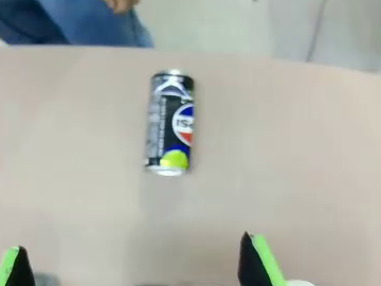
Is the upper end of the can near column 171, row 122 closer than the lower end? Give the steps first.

Ends: upper column 174, row 70; lower column 167, row 175
Axis, lower to upper (right, down, forward): (0.07, -0.98, 0.20)
Result: no

